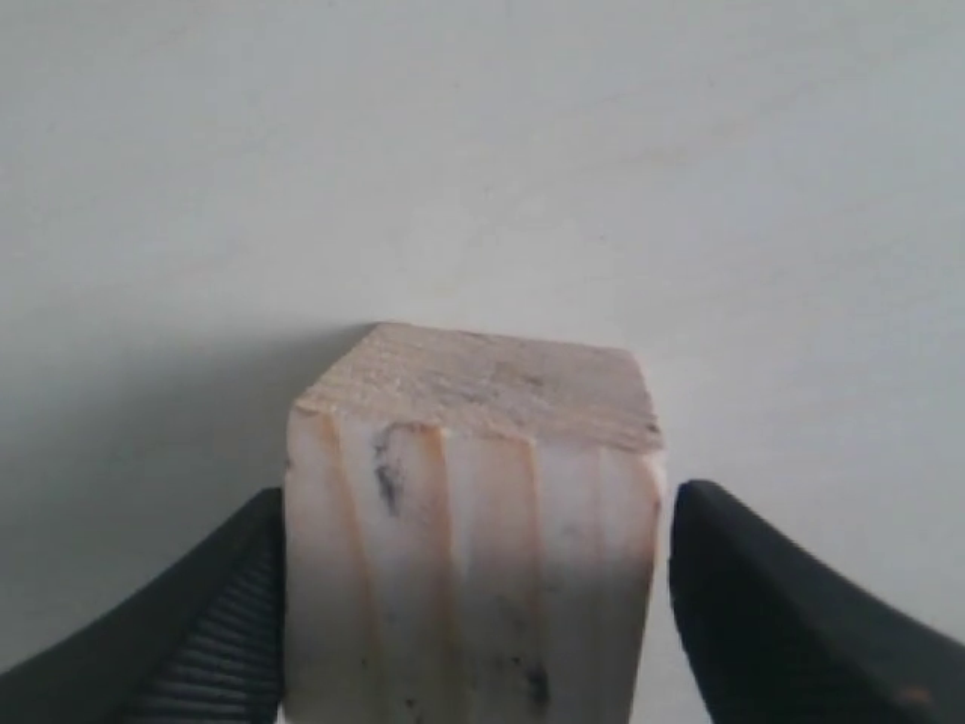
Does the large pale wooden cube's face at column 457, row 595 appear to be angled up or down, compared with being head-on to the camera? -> Down
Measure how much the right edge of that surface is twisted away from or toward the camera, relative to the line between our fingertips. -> Toward by 8°
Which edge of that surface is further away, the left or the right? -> Left
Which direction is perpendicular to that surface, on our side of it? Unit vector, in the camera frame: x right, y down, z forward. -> (-0.12, 0.30, -0.95)
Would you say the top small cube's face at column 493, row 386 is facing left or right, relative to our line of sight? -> Right
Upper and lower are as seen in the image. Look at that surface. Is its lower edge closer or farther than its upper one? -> Closer
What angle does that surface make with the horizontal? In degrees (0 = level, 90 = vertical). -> 89°
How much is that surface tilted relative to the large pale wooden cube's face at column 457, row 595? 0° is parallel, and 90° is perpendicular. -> 90°
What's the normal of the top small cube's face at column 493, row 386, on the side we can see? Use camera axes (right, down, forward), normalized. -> (0.09, -0.95, -0.31)
